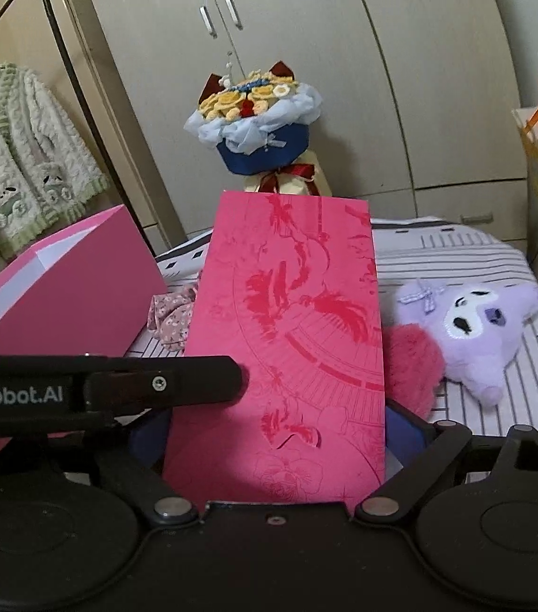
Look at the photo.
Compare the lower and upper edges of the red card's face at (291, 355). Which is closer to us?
Lower.
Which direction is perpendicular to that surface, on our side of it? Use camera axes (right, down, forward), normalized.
x=-0.02, y=-0.54, z=-0.84
